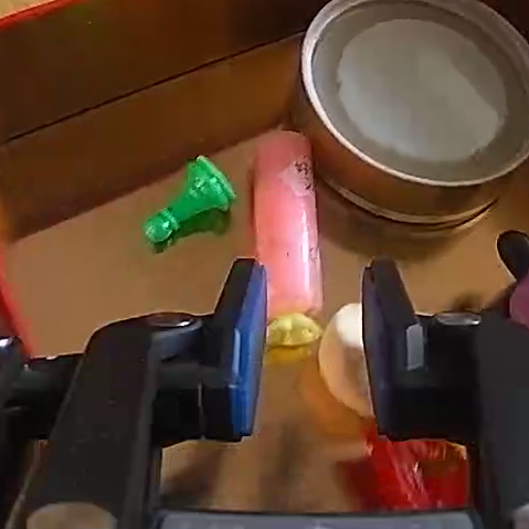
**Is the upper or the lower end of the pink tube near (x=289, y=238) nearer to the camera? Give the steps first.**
Ends: upper (x=278, y=130); lower (x=299, y=346)
Axis, lower to upper (right, down, forward): (-0.08, -0.94, 0.33)
Result: lower

